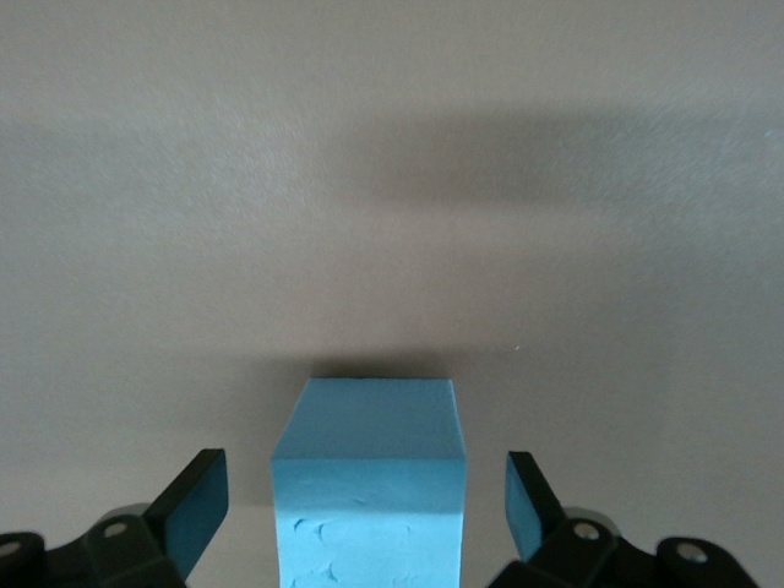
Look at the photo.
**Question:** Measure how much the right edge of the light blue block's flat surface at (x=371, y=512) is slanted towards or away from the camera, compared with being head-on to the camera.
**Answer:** 5 degrees towards the camera

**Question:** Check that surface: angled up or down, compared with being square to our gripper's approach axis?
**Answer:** down

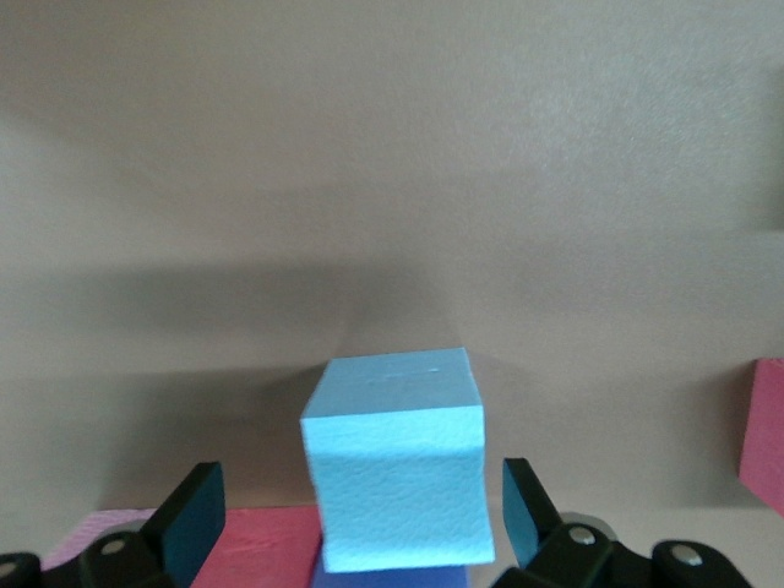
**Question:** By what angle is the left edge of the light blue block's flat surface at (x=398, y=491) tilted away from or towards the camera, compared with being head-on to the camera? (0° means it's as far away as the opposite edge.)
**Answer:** 5 degrees away from the camera

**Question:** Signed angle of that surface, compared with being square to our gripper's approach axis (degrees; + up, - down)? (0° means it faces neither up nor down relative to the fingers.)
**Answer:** -3

